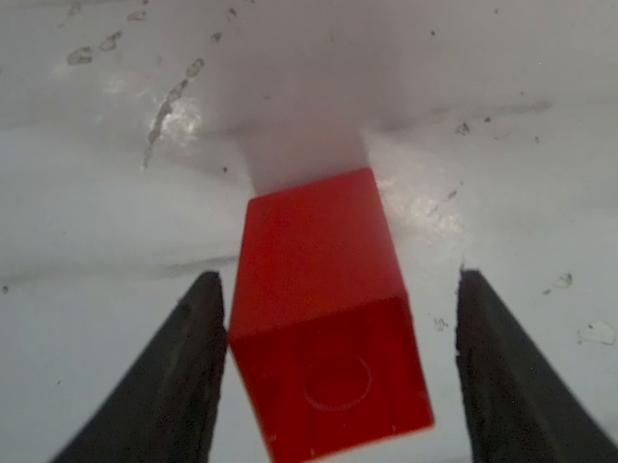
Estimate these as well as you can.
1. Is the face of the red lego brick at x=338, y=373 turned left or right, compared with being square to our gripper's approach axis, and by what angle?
5 degrees right
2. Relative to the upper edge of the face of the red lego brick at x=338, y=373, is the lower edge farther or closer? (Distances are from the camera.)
farther
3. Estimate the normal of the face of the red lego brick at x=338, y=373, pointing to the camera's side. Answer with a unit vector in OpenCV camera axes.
[0.01, 0.43, -0.90]
